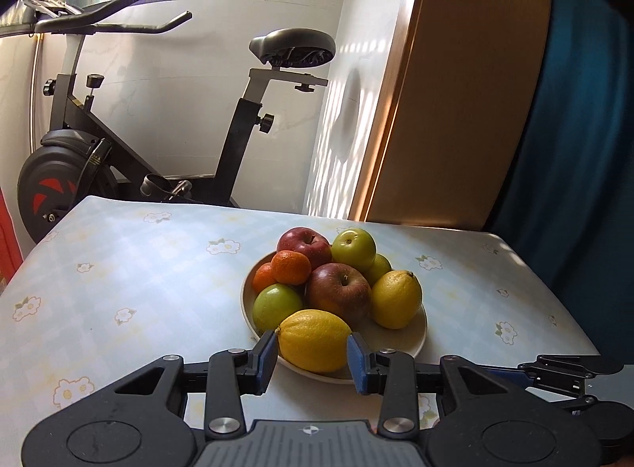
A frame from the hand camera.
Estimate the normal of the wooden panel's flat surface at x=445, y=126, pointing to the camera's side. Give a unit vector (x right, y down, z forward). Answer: x=0.15, y=0.54, z=-0.83
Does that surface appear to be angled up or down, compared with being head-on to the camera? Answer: Down.
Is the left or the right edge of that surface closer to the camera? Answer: Left.
